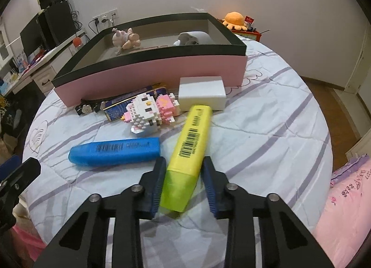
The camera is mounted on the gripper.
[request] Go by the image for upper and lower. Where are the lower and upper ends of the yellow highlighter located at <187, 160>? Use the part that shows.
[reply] <169, 215> and <203, 104>
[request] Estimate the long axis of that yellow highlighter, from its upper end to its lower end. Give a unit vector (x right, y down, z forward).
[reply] x=-0.27, y=0.81, z=-0.51
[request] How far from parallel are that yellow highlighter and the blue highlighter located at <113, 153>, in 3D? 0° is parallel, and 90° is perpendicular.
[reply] 63 degrees.
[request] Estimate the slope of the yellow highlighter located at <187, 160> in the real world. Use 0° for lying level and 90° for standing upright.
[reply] 0 degrees.
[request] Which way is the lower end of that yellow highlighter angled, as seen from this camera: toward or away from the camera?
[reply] Toward.
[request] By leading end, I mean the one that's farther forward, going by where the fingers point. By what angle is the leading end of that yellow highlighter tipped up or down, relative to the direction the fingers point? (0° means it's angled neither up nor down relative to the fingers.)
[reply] 40 degrees up.
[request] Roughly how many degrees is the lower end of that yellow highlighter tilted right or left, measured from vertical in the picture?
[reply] 17 degrees left.
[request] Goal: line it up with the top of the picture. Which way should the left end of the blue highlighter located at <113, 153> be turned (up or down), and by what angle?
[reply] Turn it 7 degrees up.
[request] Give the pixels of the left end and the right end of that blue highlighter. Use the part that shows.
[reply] <67, 157> and <160, 147>
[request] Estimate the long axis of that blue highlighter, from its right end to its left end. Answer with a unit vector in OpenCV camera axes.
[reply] x=-0.98, y=0.15, z=-0.11
